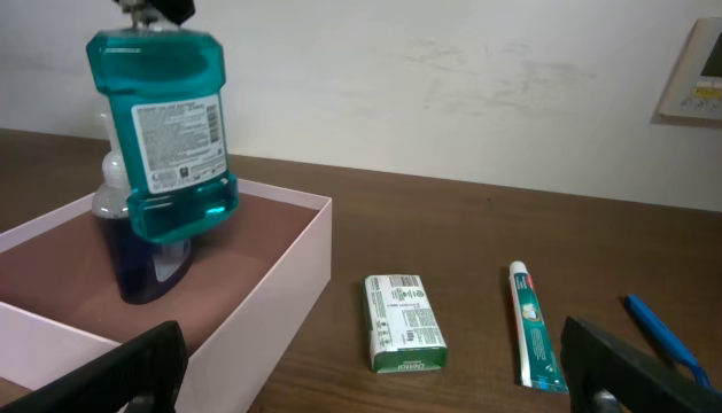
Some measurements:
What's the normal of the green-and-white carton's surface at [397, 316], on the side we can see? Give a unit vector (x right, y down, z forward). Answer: (0.02, -0.87, -0.49)
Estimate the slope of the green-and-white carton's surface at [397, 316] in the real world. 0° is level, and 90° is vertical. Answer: 2 degrees
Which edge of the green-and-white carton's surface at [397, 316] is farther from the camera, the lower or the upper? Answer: upper
